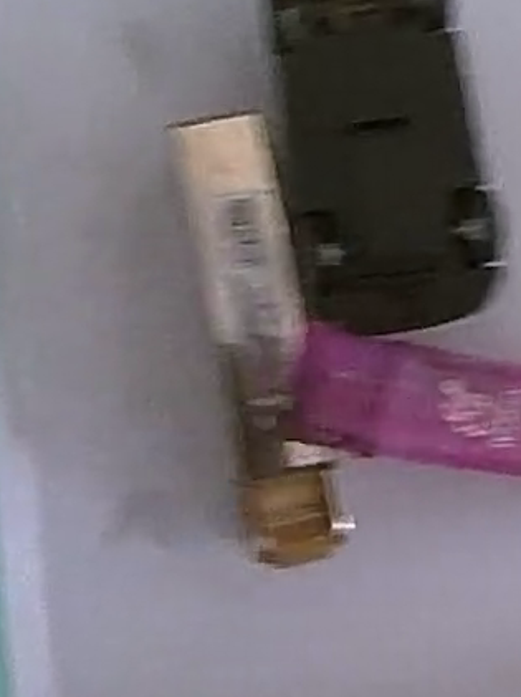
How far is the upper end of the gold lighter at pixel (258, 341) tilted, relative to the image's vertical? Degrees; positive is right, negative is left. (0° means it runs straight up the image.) -8
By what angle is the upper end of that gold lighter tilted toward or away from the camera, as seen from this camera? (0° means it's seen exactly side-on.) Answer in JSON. {"direction": "away", "degrees": 2}
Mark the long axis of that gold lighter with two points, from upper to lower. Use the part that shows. (225, 115) and (288, 565)
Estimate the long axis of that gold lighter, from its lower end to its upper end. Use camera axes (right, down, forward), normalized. (-0.15, -0.99, 0.03)
